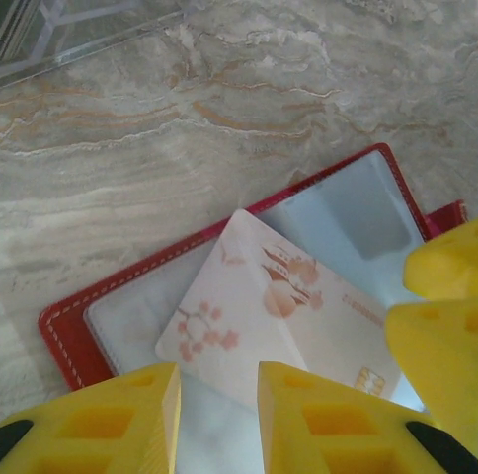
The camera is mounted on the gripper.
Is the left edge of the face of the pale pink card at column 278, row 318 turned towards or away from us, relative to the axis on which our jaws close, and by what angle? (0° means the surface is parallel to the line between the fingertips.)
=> towards by 18 degrees
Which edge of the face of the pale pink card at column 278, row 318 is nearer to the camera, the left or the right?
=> left
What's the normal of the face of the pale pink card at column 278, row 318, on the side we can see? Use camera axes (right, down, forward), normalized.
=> [0.36, -0.11, -0.93]
